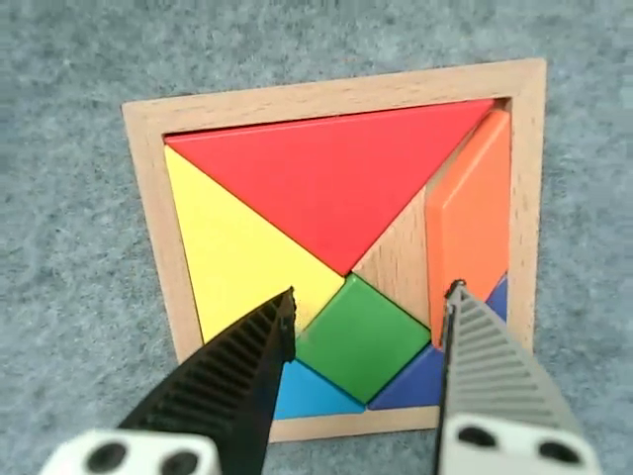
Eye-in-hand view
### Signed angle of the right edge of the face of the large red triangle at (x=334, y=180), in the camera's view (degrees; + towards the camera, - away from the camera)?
-3

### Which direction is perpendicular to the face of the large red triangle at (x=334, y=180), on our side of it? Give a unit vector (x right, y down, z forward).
(0.01, 0.26, -0.97)

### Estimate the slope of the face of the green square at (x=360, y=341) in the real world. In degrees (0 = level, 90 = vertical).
3 degrees

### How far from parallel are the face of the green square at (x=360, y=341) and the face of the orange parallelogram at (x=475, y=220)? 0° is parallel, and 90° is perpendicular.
9 degrees

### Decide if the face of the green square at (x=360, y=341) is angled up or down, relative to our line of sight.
down

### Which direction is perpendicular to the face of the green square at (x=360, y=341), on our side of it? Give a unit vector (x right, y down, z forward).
(-0.02, 0.33, -0.94)

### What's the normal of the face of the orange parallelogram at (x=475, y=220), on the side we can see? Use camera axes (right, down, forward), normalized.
(0.12, 0.26, -0.96)

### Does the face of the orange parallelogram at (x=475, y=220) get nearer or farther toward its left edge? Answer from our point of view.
nearer

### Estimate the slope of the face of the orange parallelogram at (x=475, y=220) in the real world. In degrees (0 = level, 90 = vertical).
7 degrees

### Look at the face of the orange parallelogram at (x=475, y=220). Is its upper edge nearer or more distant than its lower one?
nearer

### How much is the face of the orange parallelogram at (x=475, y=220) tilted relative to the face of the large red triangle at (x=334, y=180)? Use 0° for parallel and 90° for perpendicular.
6 degrees

